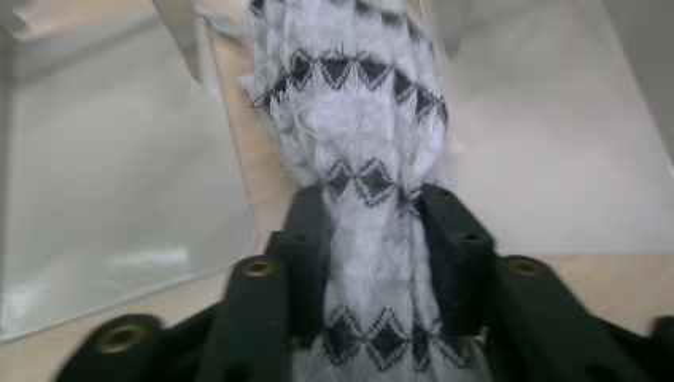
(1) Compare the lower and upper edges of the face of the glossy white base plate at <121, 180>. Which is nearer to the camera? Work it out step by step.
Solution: Normal (right, down, forward): (-0.01, -0.38, -0.92)
Result: The lower edge.
